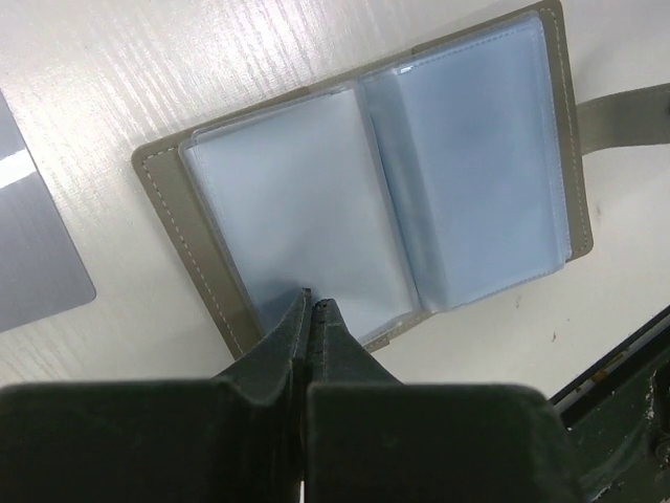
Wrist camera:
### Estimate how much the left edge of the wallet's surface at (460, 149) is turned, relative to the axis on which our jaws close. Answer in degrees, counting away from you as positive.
-16

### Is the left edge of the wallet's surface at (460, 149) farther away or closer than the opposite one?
closer

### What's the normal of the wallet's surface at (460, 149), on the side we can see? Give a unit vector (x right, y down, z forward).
(0.26, 0.24, -0.93)

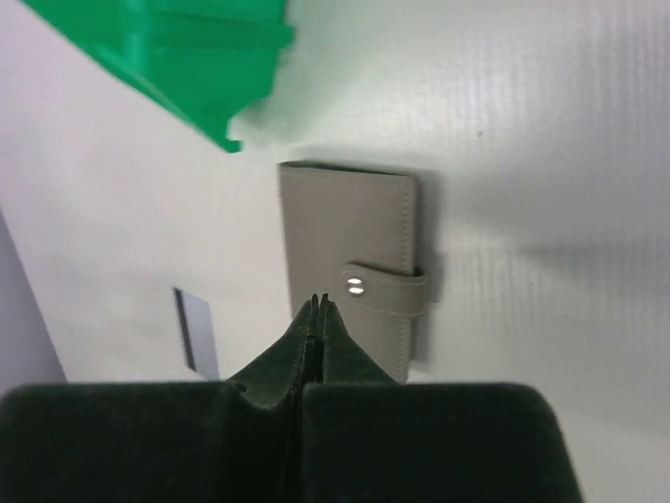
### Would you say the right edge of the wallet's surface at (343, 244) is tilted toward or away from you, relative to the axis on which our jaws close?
toward

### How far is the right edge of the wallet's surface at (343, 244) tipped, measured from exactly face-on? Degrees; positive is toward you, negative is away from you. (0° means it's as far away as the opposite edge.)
38

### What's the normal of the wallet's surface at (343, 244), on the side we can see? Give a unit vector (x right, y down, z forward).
(-0.60, 0.32, -0.73)

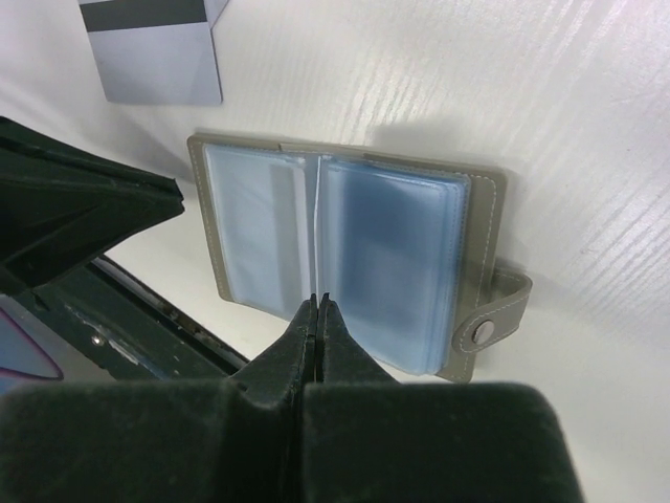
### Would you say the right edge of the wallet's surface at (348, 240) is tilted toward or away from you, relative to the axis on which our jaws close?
toward

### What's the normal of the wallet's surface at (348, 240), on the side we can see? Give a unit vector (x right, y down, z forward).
(-0.53, 0.40, -0.74)

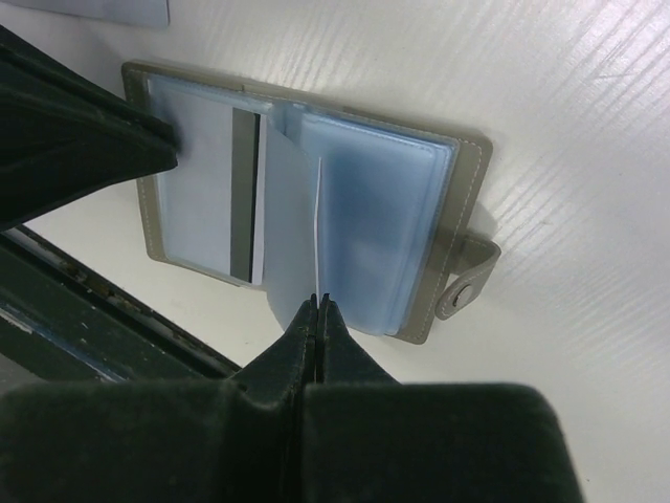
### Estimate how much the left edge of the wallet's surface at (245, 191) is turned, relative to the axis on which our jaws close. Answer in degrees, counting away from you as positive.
22

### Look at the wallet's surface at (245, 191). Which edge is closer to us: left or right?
right

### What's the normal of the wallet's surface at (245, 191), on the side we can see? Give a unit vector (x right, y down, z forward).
(-0.37, 0.46, -0.81)

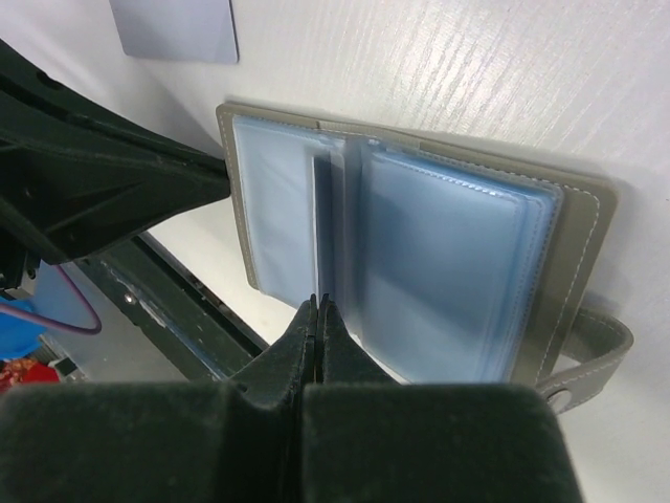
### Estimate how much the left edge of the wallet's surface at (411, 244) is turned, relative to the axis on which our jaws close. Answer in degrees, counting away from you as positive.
40

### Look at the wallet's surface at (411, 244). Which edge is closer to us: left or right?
right

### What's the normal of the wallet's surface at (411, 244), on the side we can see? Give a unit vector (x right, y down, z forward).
(-0.64, 0.41, -0.65)

